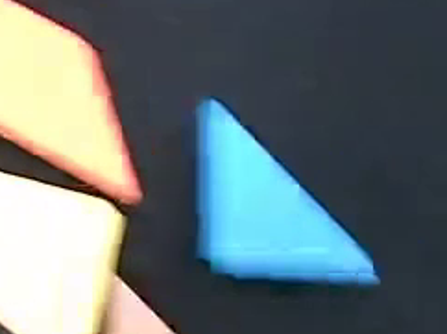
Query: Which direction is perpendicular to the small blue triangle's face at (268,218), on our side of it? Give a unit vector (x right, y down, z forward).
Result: [0.44, -0.15, -0.89]
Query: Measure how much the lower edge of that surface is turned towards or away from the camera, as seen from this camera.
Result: 6 degrees towards.
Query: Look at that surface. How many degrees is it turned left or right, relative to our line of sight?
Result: 29 degrees right.
